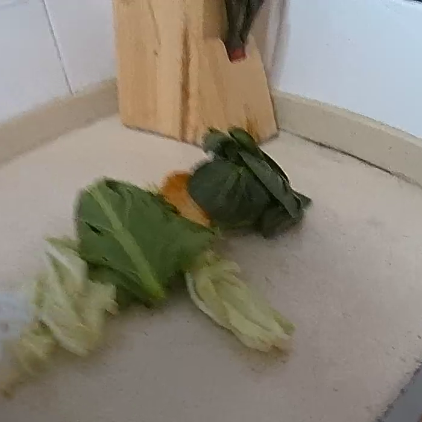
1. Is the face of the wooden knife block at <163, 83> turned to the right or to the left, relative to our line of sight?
to the left
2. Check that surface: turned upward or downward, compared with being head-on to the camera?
downward
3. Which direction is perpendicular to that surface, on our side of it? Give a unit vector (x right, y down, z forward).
x=-0.65, y=0.41, z=-0.64
